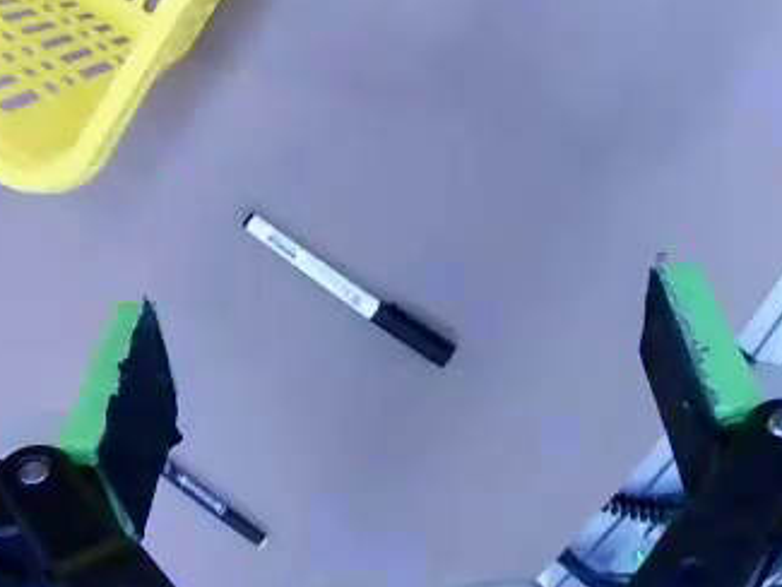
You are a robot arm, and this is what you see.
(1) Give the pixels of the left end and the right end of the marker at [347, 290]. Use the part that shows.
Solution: [246, 220] and [450, 358]
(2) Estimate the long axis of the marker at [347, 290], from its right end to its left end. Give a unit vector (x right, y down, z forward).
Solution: x=-0.82, y=-0.56, z=-0.09
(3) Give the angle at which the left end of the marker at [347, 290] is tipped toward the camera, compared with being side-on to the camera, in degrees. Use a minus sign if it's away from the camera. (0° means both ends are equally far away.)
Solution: 3
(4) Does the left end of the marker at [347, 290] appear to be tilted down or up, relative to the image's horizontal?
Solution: Up
